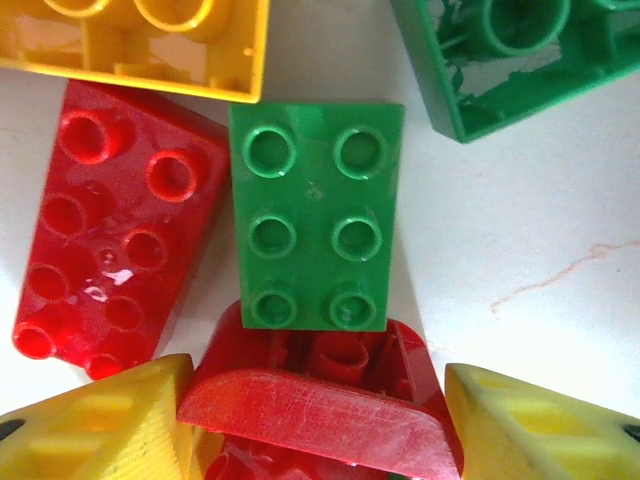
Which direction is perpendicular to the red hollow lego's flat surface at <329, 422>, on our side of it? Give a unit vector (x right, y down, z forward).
x=-0.04, y=0.32, z=-0.95
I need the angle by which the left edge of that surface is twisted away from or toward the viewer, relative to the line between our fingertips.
Away from the viewer by 2°
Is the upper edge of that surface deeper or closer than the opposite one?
Closer
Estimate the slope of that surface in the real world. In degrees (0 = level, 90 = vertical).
3°
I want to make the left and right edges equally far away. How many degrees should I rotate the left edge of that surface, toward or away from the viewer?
Turn it toward the viewer by 1°
